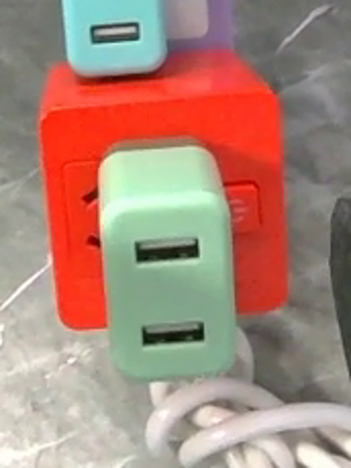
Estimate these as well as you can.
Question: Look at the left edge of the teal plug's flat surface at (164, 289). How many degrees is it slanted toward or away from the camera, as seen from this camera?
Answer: Away by 2°.

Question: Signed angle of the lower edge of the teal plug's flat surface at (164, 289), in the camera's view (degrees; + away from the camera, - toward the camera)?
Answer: 23

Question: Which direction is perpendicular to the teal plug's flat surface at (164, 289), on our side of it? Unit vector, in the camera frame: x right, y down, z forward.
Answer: x=-0.02, y=0.33, z=-0.94

